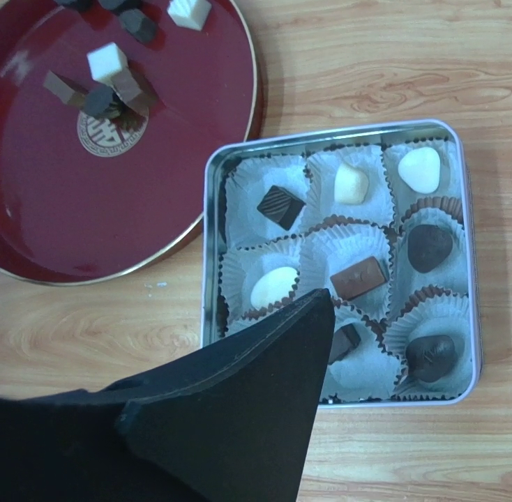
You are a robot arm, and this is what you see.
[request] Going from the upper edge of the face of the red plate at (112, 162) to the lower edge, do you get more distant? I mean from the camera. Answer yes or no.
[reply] no
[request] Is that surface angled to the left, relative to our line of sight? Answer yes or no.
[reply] yes
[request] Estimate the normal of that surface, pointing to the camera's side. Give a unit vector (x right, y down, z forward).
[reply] [-0.50, -0.17, -0.85]
